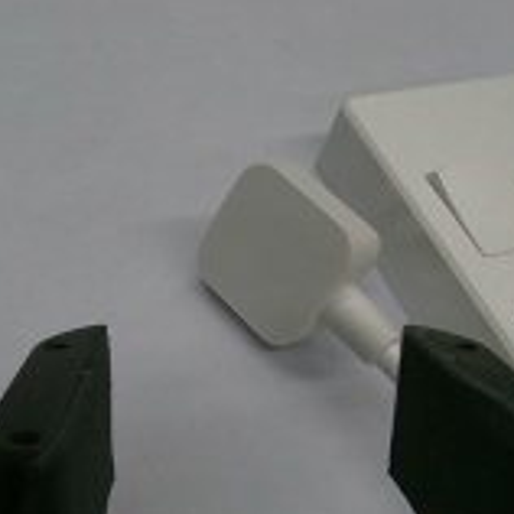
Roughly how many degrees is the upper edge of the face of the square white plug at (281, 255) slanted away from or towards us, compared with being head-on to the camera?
towards by 7 degrees
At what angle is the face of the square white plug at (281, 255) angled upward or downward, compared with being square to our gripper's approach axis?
0 degrees
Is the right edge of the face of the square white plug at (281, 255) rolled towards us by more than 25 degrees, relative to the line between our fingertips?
yep
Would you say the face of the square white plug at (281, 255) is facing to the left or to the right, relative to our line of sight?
left
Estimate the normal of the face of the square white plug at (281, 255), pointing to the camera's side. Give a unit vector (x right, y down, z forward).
(-0.56, 0.11, -0.82)
